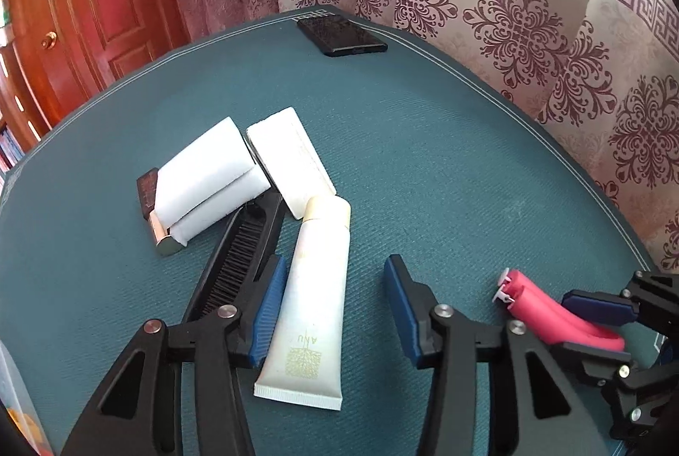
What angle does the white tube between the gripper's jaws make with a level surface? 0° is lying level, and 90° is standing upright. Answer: 5°
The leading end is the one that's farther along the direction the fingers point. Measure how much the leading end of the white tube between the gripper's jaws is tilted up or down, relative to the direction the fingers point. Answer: 34° up
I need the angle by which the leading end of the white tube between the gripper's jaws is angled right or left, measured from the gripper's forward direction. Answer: 9° right
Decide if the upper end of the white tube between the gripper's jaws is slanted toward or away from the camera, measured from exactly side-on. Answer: away from the camera
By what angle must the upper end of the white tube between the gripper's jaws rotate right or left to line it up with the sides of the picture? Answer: turn it 10° left
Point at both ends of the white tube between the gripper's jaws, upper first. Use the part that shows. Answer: <331, 195> and <295, 404>
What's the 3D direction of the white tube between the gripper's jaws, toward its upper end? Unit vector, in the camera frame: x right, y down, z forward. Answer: x=0.11, y=-0.83, z=0.55
